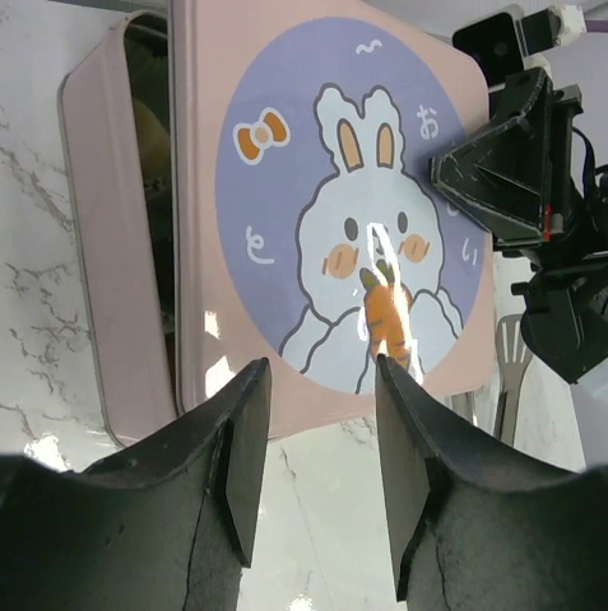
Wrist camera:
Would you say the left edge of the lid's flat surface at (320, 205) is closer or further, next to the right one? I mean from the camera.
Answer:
closer
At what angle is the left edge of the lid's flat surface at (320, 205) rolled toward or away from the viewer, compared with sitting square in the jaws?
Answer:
toward the viewer by 39 degrees
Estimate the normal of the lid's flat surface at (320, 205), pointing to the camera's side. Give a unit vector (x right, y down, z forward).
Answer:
(0.59, 0.01, -0.80)
